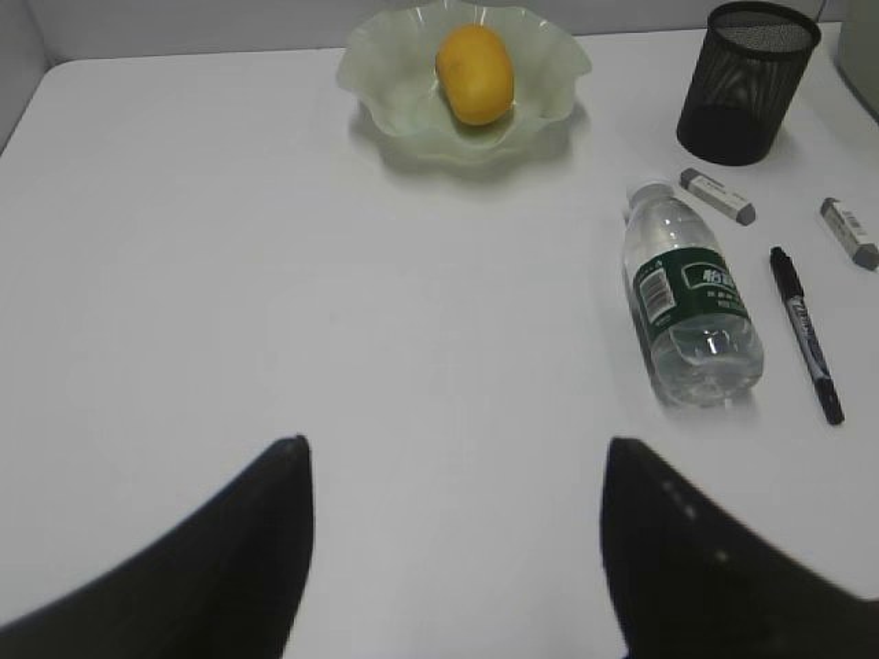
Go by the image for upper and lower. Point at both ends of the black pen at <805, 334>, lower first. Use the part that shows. <837, 424> and <775, 247>
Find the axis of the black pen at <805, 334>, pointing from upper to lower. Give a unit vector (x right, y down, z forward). [-0.07, 0.79, -0.60]
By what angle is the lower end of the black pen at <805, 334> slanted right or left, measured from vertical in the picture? 19 degrees right.
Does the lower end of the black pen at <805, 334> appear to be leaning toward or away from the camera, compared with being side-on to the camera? Toward.
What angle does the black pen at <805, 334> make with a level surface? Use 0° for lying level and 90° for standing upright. 2 degrees.
